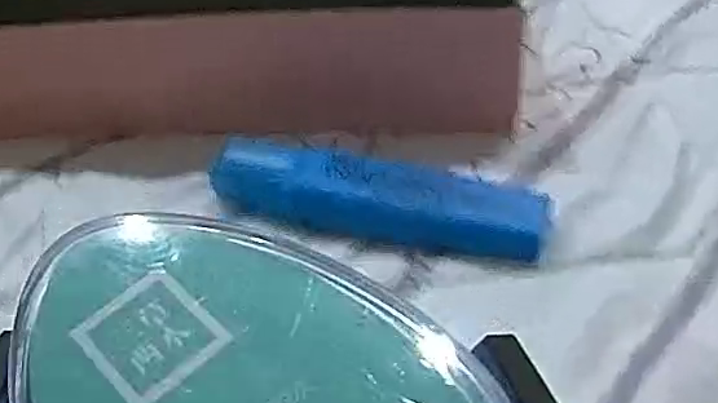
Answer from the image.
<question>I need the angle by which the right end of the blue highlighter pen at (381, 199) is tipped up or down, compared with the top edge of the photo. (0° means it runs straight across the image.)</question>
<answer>10° down</answer>
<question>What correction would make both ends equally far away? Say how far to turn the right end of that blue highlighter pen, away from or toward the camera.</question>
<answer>Turn it 14° away from the camera</answer>
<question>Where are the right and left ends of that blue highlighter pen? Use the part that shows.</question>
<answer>(551, 230) and (211, 168)</answer>
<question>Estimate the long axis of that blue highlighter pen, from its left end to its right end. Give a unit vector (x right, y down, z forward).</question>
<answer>[0.95, 0.18, -0.26]</answer>
